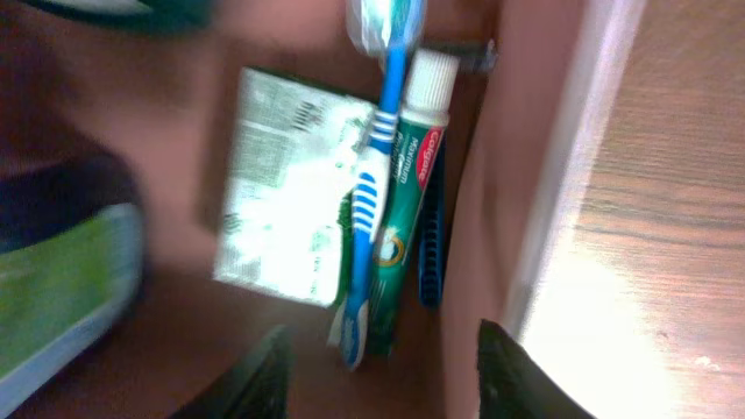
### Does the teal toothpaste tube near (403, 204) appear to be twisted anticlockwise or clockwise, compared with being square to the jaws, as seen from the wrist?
clockwise

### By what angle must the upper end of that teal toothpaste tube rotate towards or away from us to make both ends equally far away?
turn it 29° away from us

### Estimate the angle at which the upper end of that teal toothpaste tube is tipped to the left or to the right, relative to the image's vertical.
12° right

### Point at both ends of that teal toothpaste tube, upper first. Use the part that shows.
(436, 52) and (371, 353)

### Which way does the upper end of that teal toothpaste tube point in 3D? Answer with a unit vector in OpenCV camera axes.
x=0.16, y=-0.88, z=-0.44

